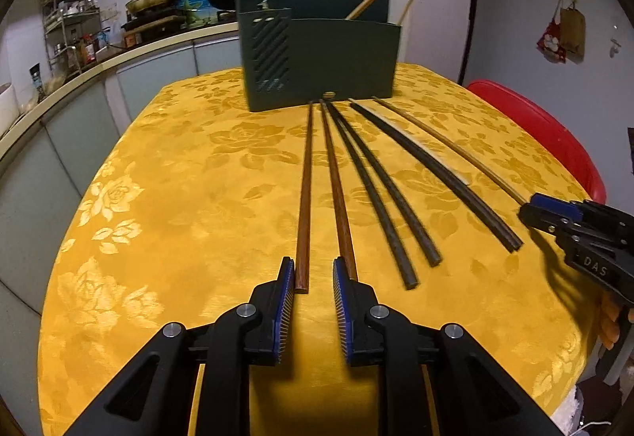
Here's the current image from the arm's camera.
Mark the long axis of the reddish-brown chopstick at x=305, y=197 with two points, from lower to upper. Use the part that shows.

x=301, y=293 and x=311, y=102

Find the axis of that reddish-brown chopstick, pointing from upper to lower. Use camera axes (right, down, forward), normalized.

(0.00, 0.74, -0.67)

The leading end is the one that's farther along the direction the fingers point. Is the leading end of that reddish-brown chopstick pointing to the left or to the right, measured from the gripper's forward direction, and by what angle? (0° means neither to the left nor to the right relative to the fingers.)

to the right by 1 degree

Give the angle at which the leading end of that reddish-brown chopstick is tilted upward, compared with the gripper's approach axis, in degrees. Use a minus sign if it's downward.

30

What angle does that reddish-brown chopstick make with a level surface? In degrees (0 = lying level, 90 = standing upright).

0 degrees

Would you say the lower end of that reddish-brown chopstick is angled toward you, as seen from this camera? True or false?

true

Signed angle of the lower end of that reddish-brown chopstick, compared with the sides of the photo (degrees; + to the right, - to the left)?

-3

